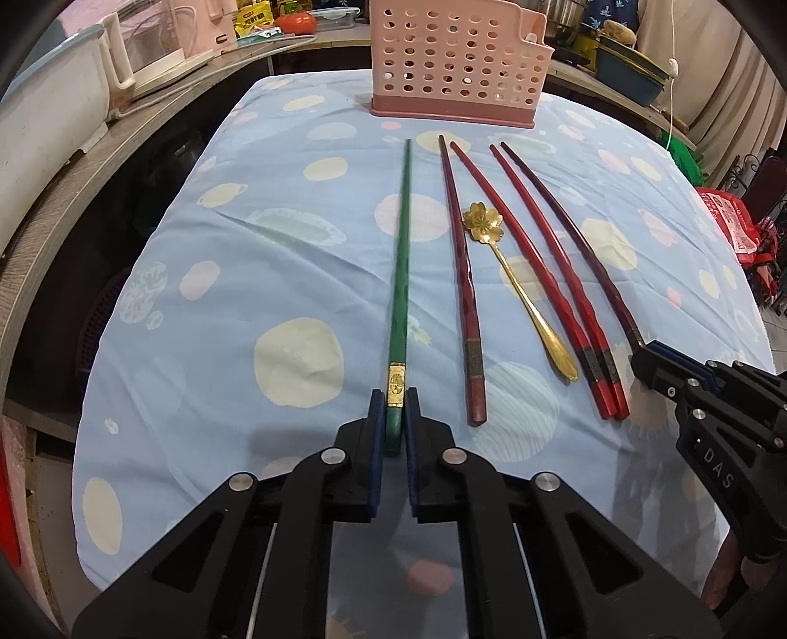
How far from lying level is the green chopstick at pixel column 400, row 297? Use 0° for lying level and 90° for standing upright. 1 deg
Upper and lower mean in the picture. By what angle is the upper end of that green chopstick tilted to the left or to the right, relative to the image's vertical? right by 3 deg
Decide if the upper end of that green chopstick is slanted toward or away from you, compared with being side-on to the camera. away
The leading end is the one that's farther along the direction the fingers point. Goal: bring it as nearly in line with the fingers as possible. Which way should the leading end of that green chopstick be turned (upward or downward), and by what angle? turn it down by 45 deg
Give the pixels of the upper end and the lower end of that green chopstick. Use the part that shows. column 407, row 139 and column 392, row 456
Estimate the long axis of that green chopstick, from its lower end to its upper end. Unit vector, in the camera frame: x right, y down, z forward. x=0.05, y=-0.87, z=0.49
